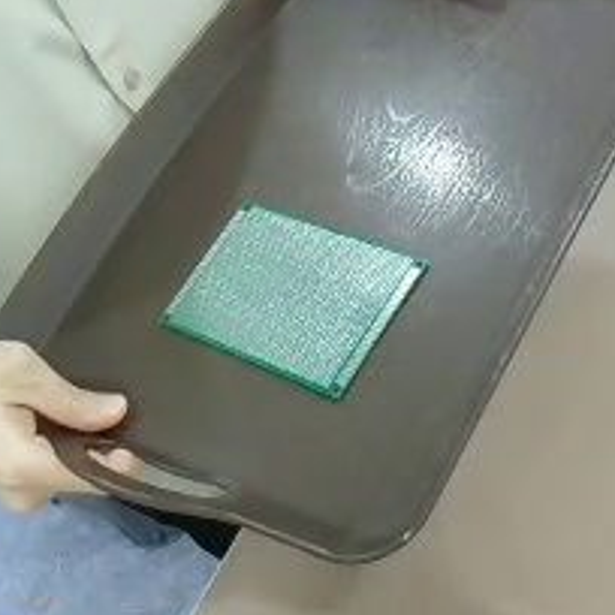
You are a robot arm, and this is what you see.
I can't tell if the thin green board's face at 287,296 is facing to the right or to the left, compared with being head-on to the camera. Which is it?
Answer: To the left.
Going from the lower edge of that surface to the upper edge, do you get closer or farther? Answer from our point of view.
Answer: Farther.
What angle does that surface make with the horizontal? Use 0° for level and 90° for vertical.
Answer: 4 deg.
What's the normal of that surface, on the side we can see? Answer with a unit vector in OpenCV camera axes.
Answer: [-0.38, -0.54, -0.75]
